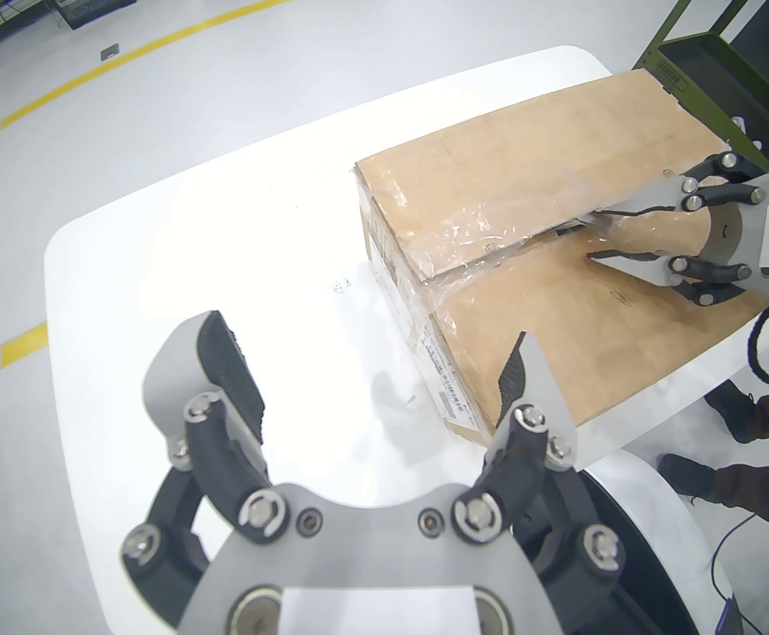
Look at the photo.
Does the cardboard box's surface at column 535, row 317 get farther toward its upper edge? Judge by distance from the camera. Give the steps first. Normal (right, down, forward): x=0.01, y=-0.25, z=-0.97
Result: yes
